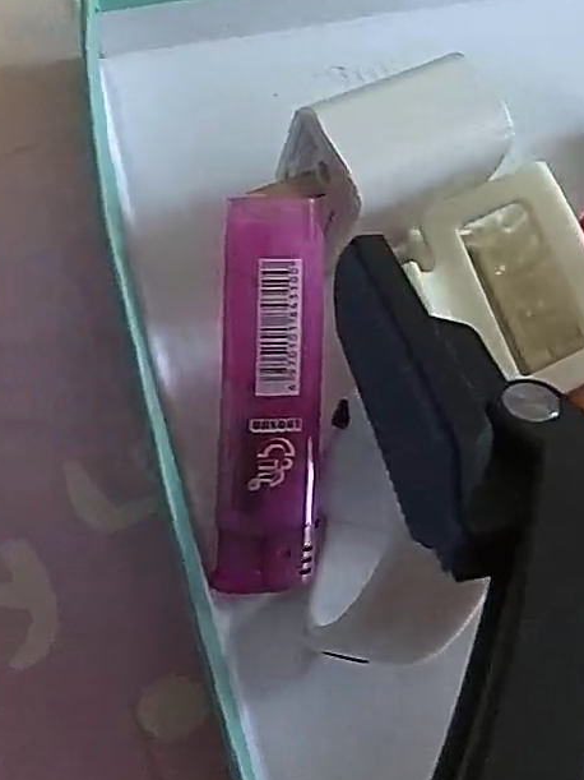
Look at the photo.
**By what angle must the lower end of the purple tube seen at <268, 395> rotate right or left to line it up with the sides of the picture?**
Turn it 1 degree right.

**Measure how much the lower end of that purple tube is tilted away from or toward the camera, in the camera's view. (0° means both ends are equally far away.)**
9 degrees away.

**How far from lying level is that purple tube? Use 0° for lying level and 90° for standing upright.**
21 degrees.

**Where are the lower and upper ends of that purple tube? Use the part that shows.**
<261, 593> and <269, 195>

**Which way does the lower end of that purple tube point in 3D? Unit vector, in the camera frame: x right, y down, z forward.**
(0.00, 0.99, 0.14)

